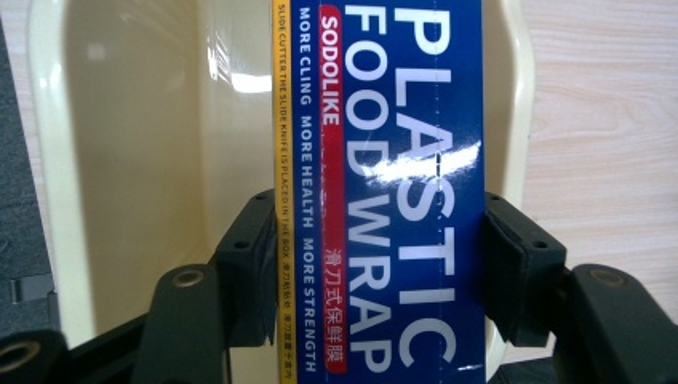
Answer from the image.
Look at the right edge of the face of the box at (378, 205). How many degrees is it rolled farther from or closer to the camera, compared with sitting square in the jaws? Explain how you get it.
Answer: Normal (right, down, forward): (0.08, 0.00, -1.00)
Line between the fingertips: (1.00, 0.00, 0.00)
Result: 4 degrees farther from the camera
